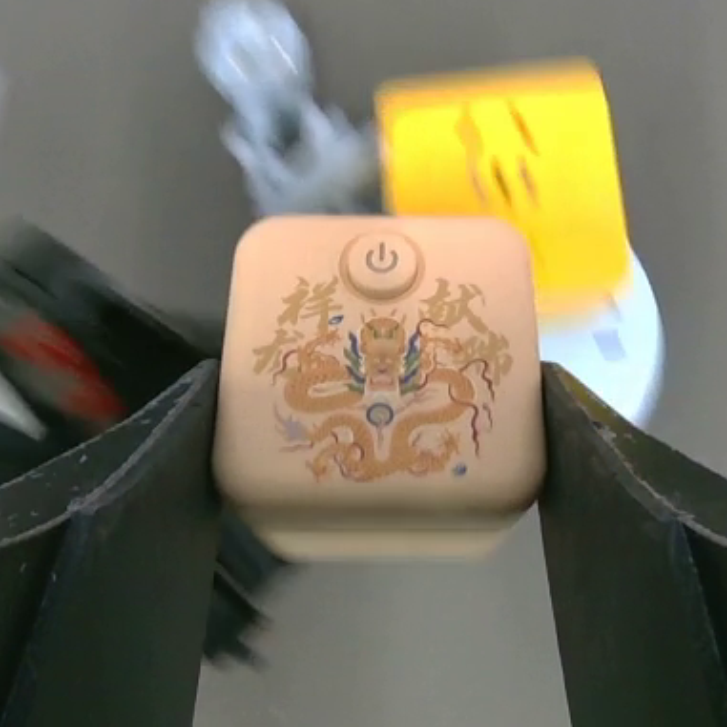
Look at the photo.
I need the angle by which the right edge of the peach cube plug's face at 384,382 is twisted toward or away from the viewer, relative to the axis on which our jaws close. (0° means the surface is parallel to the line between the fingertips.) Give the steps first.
Normal (right, down, forward): (-0.02, -0.30, -0.95)
Line between the fingertips: (1.00, 0.01, -0.04)
Result: away from the viewer by 1 degree
